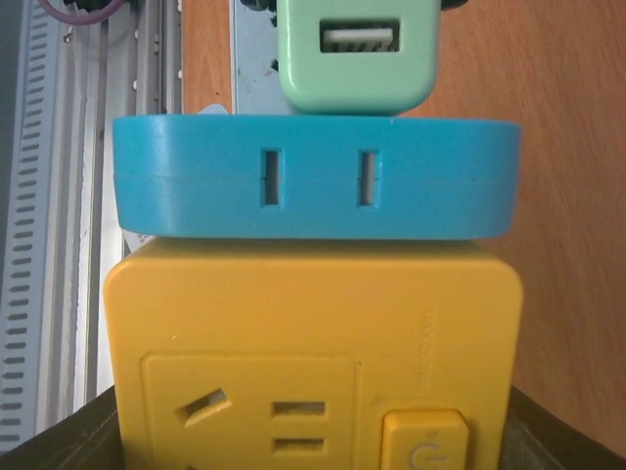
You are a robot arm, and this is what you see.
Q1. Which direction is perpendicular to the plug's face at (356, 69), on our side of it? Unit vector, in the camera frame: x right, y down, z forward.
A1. (0.01, 0.22, -0.98)

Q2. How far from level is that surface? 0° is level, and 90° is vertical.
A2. 26°

